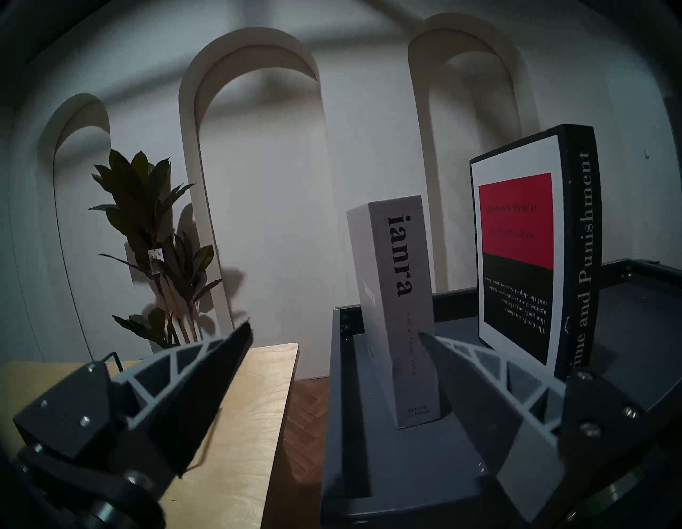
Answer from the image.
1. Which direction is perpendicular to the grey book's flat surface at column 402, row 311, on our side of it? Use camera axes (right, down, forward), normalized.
x=0.12, y=0.16, z=-0.98
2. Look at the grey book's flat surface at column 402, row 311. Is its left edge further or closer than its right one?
Closer.
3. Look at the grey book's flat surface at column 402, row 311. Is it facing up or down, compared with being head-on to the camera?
Down.
